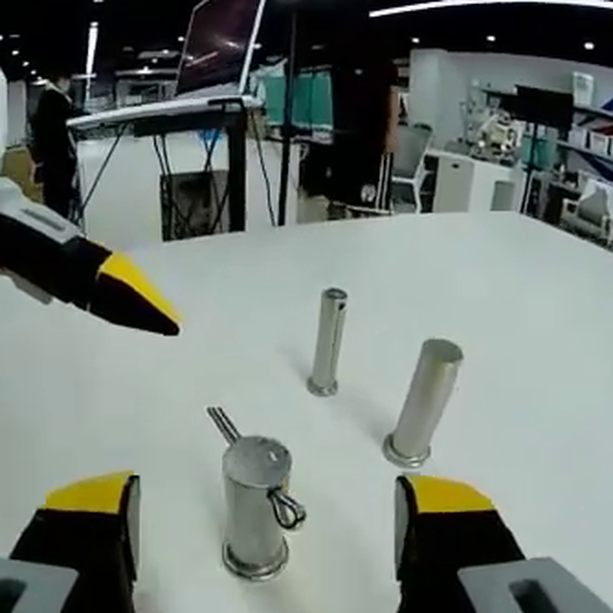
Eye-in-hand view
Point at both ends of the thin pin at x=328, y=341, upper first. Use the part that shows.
x=334, y=287 and x=321, y=395
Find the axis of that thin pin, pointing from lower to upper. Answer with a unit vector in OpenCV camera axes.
[0.07, -0.89, -0.45]
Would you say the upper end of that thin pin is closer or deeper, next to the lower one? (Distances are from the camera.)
closer
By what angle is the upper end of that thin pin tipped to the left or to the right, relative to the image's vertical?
to the right by 7 degrees
